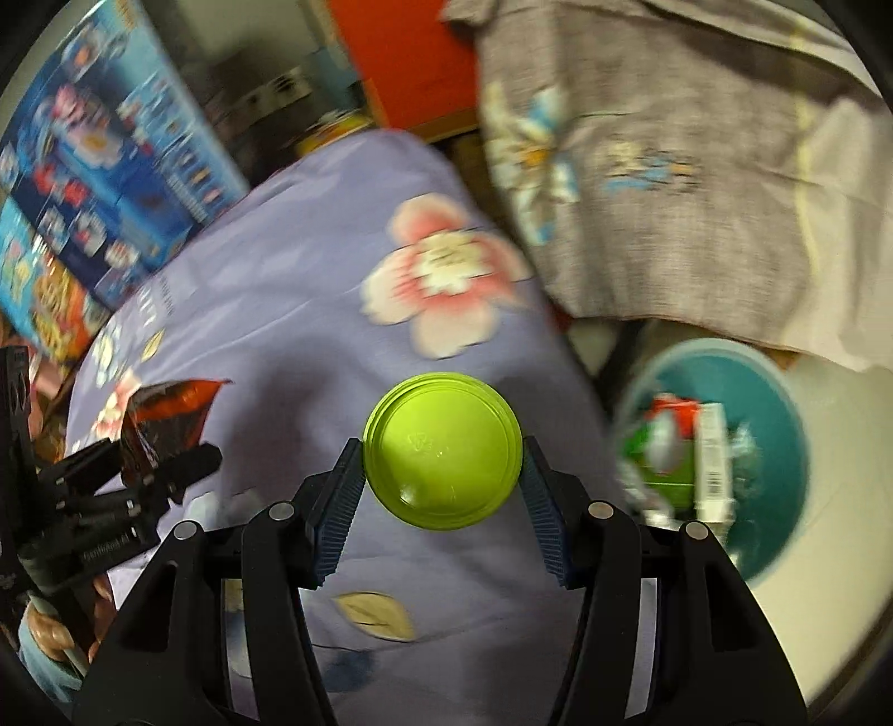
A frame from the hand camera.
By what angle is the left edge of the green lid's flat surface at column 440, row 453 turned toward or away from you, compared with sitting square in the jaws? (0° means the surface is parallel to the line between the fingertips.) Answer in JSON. {"direction": "away", "degrees": 6}
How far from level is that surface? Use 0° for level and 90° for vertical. 16 deg
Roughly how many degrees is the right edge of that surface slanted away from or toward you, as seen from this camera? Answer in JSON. {"direction": "toward", "degrees": 6}
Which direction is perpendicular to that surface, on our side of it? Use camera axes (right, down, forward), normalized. [-0.08, -0.28, -0.96]
